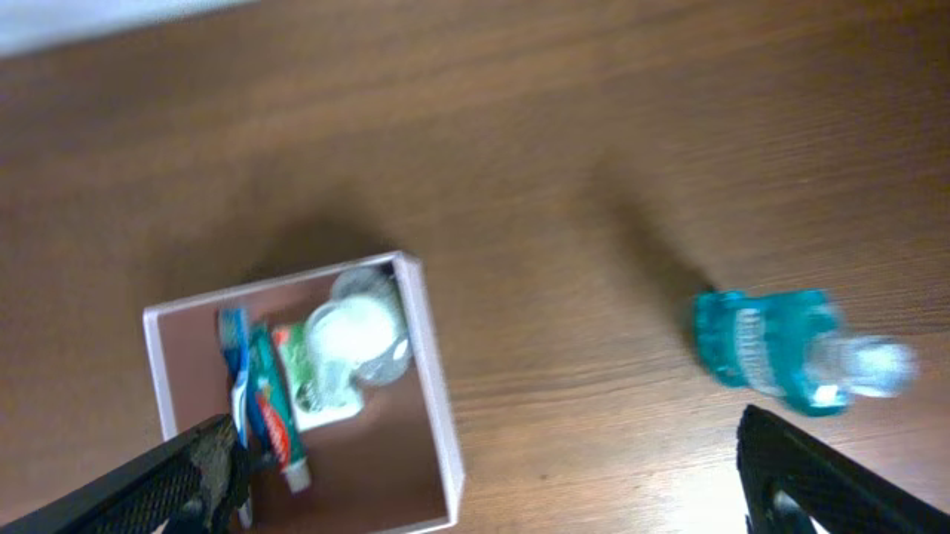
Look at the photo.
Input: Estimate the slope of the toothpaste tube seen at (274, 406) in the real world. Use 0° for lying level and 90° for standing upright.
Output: 2°
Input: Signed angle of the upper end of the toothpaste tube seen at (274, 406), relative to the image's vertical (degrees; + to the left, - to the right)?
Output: 16
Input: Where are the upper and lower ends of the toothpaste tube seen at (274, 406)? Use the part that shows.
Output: (252, 325) and (298, 491)
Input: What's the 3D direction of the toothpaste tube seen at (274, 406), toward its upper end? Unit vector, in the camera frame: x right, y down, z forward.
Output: x=-0.32, y=-0.94, z=0.11
